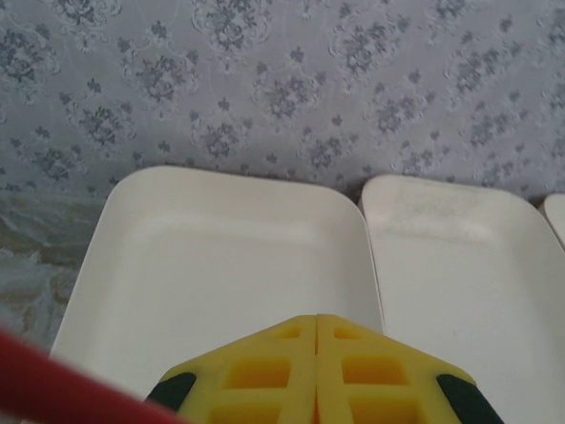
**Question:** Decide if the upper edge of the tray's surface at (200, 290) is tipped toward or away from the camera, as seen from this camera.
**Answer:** Away

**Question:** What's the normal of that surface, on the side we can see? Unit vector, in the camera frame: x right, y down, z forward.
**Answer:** x=0.18, y=-0.59, z=-0.79

